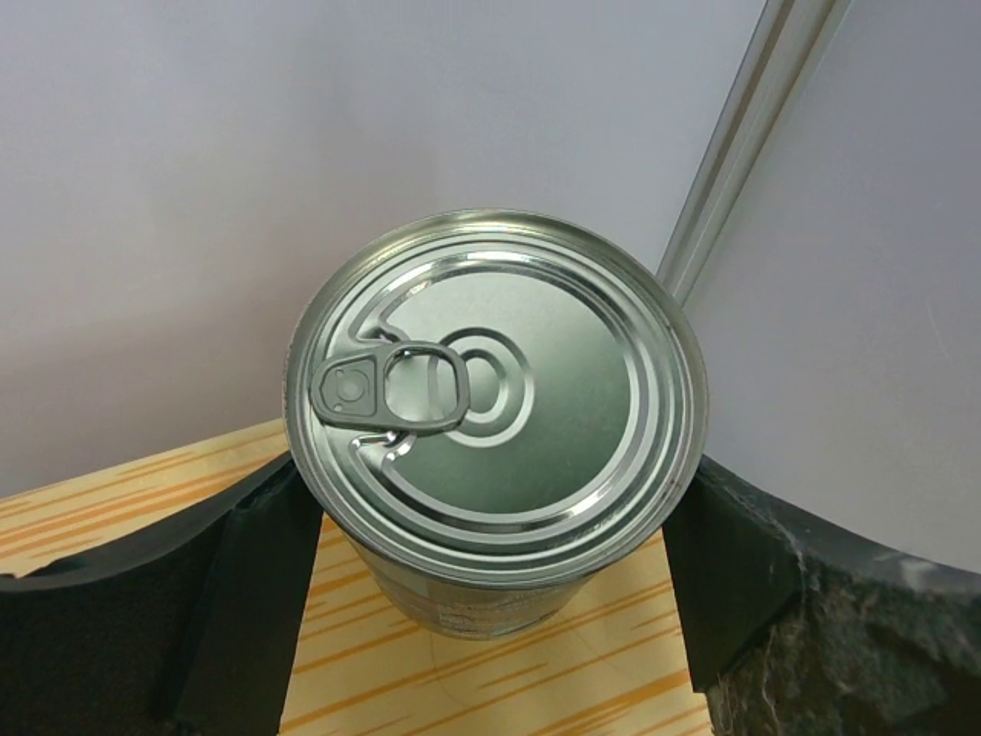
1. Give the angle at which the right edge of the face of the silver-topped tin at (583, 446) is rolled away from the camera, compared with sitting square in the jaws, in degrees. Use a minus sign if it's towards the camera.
3
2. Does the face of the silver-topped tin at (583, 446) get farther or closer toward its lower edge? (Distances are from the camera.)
Closer.
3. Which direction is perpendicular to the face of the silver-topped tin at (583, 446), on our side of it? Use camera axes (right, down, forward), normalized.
(0.04, -0.34, -0.94)
